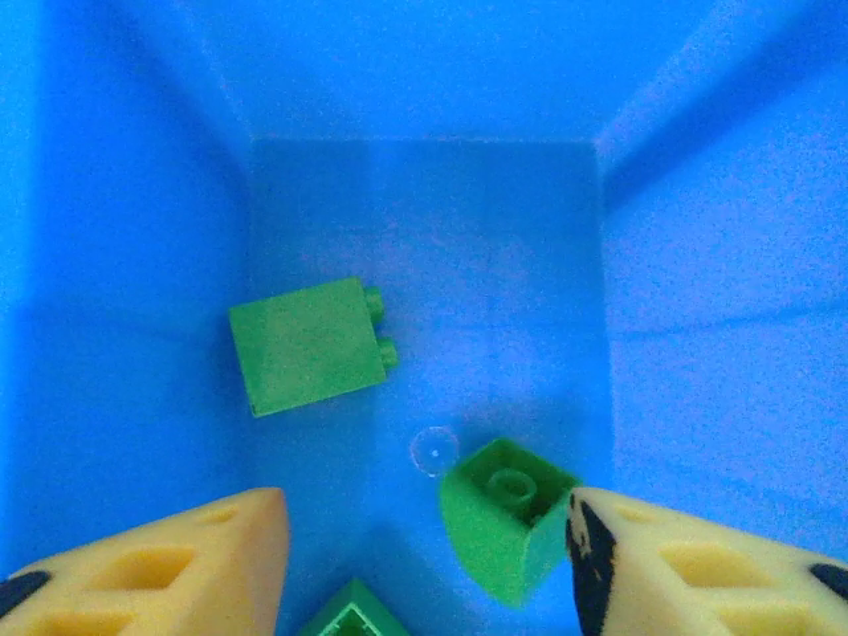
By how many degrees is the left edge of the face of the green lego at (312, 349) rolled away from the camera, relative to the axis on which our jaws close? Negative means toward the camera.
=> -7
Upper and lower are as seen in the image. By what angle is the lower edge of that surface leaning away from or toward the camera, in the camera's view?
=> Toward by 3 degrees.
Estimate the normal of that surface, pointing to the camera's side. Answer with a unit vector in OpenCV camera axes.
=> (0.11, -0.11, -0.99)
